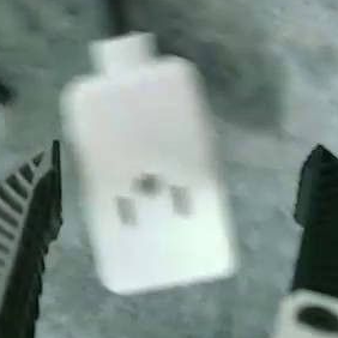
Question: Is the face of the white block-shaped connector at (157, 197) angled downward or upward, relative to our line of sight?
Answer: Down.

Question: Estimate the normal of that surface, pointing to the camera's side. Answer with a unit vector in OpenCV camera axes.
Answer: (0.04, 0.38, -0.92)

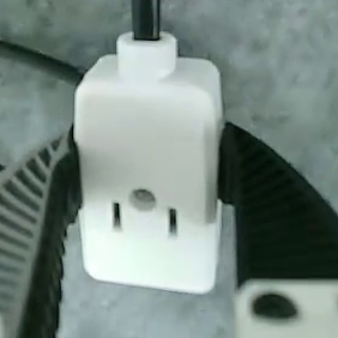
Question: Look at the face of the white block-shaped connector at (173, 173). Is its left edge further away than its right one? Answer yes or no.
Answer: Yes.

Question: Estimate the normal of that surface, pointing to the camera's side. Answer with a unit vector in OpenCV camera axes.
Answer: (-0.15, 0.52, -0.84)

